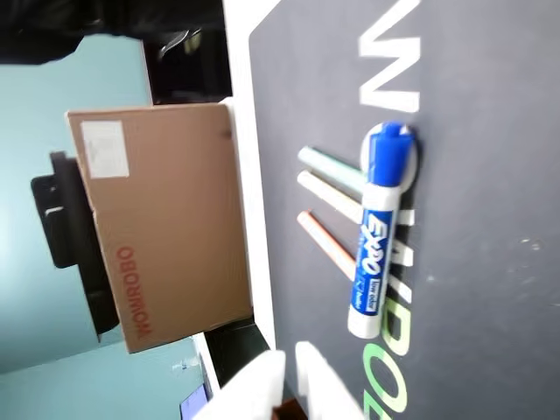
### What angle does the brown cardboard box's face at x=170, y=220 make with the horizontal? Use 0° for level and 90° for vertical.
90°.

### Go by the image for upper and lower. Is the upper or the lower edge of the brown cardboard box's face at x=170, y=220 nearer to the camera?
Upper.

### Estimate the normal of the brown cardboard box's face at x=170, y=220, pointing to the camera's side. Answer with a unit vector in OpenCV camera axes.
[0.41, 0.26, -0.88]

